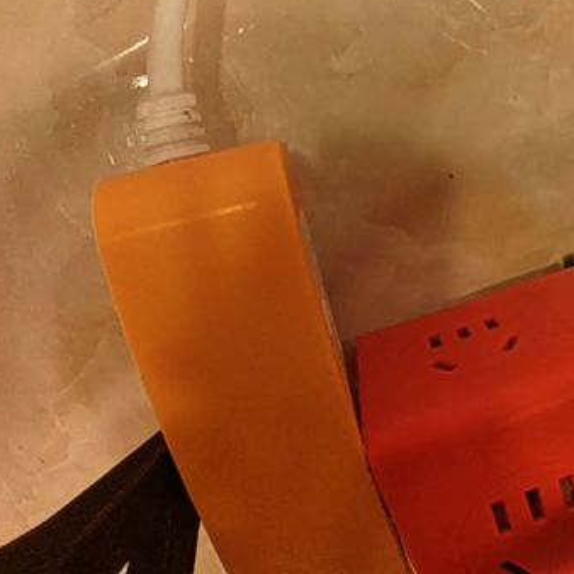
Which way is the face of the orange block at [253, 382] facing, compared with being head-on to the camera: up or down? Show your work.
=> Normal (right, down, forward): (-0.05, 0.18, -0.98)
Result: Down
